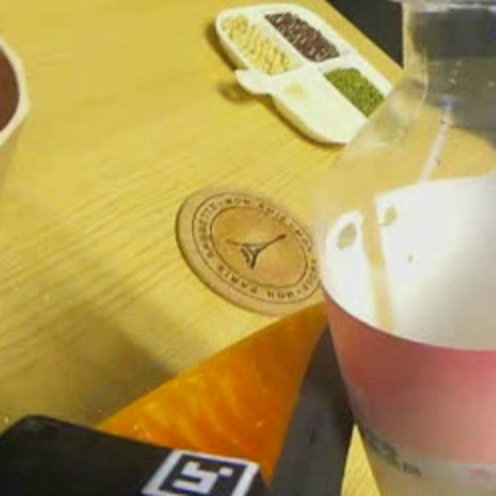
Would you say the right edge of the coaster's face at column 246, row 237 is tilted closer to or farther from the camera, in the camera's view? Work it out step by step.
Normal (right, down, forward): (0.34, -0.61, -0.71)
Result: Farther
